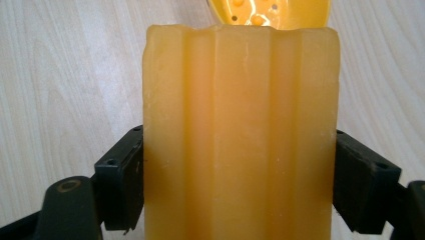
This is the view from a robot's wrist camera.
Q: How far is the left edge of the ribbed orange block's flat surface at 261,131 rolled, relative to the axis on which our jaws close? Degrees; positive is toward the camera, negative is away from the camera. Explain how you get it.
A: Normal (right, down, forward): x=0.06, y=0.09, z=-0.99
Line between the fingertips: x=1.00, y=0.01, z=0.01
Result: 3
